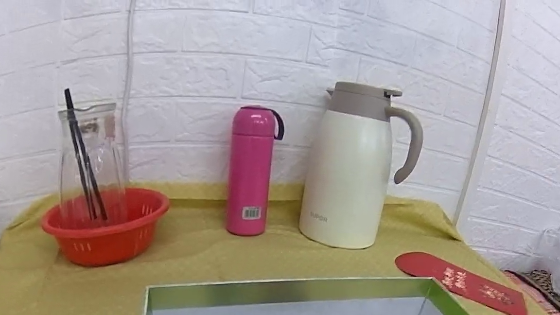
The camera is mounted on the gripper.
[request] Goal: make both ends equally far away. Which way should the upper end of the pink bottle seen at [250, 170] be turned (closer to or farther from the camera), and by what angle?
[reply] turn it 8 degrees farther from the camera
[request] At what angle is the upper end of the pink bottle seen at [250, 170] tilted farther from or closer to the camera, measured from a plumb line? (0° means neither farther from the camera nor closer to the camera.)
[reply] 6 degrees farther
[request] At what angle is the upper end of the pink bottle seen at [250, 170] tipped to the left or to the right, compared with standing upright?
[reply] 1 degree right
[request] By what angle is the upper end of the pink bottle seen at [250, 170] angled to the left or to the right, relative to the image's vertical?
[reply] 6 degrees right
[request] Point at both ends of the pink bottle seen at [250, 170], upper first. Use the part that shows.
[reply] [257, 106] and [243, 236]
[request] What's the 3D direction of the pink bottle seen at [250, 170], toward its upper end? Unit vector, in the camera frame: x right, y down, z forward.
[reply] [0.12, -0.99, -0.09]
